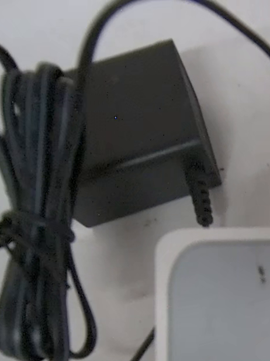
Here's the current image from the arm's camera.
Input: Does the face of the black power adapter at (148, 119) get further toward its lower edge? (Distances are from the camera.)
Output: no
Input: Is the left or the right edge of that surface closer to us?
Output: the right edge
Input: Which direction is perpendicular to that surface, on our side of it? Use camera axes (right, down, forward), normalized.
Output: (-0.36, -0.28, -0.89)
